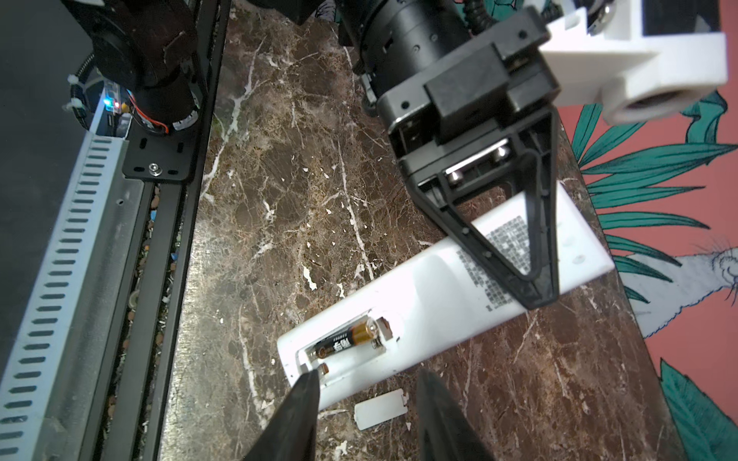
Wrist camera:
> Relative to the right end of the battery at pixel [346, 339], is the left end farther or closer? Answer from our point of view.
farther
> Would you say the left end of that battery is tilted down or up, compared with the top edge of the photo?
down
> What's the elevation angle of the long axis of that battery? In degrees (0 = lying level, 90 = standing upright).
48 deg
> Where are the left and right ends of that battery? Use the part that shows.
[313, 352] and [377, 327]
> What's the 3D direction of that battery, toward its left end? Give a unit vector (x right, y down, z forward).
(-0.80, 0.44, 0.41)
